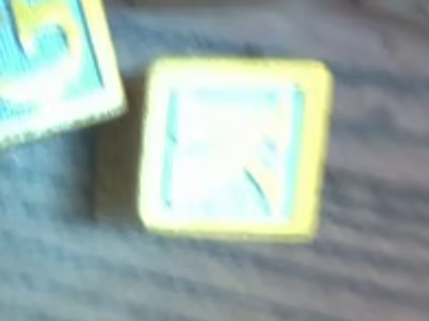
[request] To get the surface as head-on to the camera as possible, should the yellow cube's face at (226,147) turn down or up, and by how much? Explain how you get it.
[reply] Normal (right, down, forward): (0.38, -0.02, -0.93)
Result: Turn it 2° down
